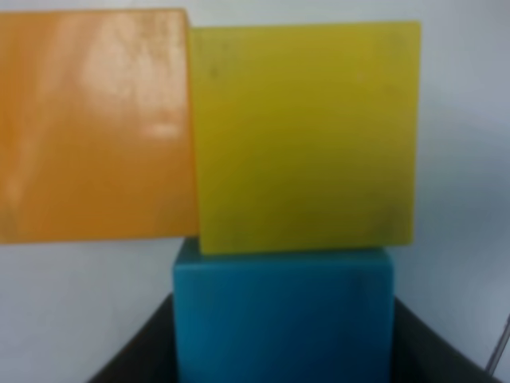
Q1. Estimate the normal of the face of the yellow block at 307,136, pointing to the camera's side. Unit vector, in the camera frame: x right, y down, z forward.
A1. (0.08, 0.24, -0.97)

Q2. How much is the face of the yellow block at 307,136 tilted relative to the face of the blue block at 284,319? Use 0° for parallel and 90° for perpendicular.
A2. 2°

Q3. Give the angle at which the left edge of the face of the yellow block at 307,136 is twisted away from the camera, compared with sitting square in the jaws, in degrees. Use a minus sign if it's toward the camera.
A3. -4

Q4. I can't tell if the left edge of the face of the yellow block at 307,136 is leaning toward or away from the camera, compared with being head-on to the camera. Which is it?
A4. toward the camera

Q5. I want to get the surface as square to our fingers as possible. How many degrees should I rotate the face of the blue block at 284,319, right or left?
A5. turn it 3° left

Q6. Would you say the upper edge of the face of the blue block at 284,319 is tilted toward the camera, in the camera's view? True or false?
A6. true

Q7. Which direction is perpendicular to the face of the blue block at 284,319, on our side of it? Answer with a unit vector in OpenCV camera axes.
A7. (0.05, 0.25, -0.97)

